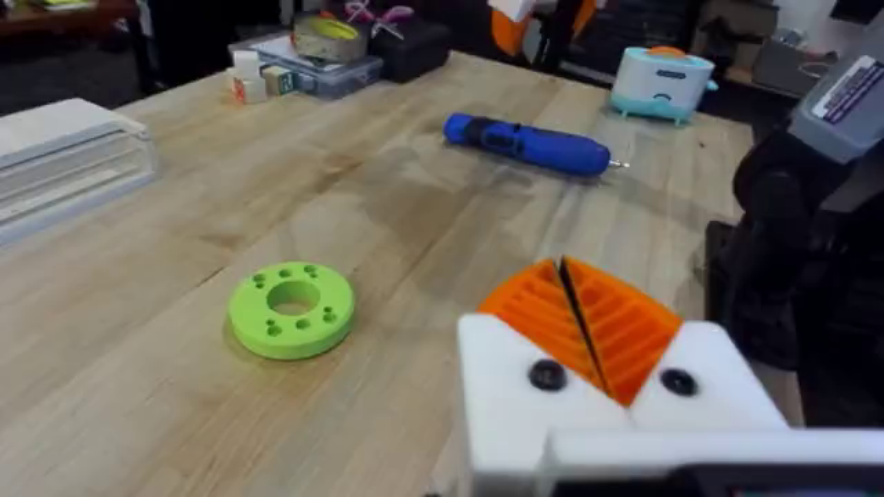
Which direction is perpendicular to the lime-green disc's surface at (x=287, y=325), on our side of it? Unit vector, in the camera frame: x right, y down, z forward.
(0.13, -0.79, -0.60)

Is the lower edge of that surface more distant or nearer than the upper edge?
Nearer.

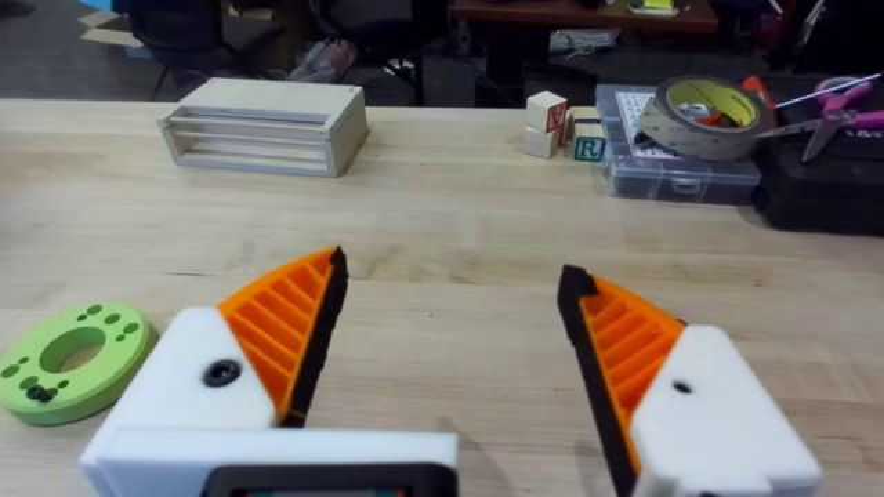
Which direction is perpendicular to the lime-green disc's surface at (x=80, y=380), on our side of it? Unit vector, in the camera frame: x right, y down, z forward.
(-0.01, -0.76, -0.65)

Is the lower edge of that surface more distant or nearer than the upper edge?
Nearer.

